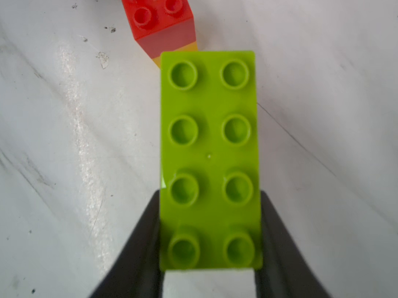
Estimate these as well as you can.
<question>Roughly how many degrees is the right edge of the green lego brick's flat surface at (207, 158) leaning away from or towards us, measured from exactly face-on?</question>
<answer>2 degrees towards</answer>
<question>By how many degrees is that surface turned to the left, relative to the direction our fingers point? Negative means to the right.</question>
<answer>2</answer>
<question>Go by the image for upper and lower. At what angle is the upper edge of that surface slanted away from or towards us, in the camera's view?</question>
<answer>13 degrees towards</answer>
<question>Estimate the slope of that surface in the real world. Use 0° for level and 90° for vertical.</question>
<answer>7 degrees</answer>
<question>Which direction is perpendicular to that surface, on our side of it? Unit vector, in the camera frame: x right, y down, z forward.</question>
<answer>(-0.06, 0.19, -0.98)</answer>
